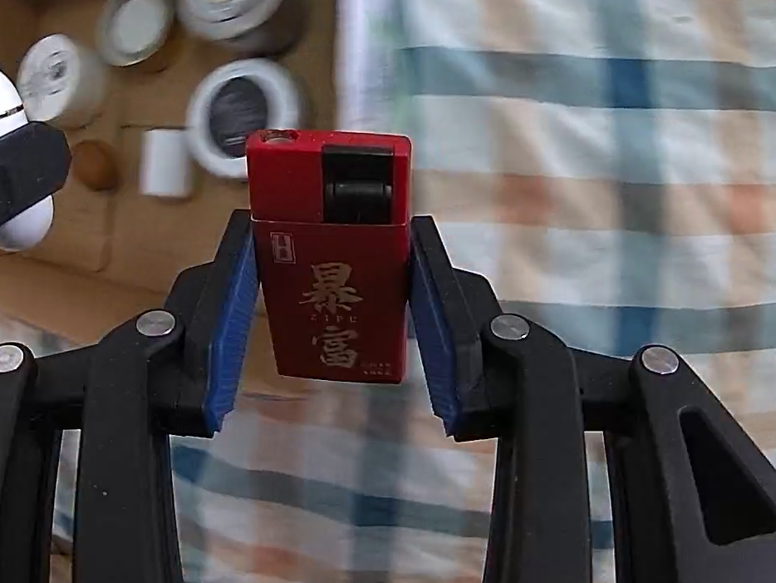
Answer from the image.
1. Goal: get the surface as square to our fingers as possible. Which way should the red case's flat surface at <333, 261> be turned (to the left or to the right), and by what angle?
turn it 7° right
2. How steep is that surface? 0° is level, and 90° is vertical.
29°
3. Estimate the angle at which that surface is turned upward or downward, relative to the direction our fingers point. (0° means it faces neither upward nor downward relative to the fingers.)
1° down
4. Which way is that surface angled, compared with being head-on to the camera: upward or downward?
down
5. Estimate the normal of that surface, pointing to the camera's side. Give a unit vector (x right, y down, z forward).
x=-0.02, y=0.62, z=-0.79
